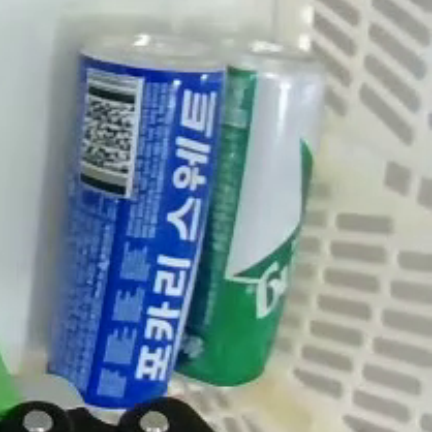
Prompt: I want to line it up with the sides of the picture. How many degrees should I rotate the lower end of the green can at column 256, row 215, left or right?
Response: Turn it right by 10°

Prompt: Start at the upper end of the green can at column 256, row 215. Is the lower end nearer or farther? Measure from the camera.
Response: Farther

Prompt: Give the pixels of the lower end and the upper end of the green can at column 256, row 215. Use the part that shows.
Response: column 217, row 384 and column 279, row 44

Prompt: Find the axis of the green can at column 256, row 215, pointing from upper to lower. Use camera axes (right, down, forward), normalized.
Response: x=-0.16, y=0.93, z=0.32

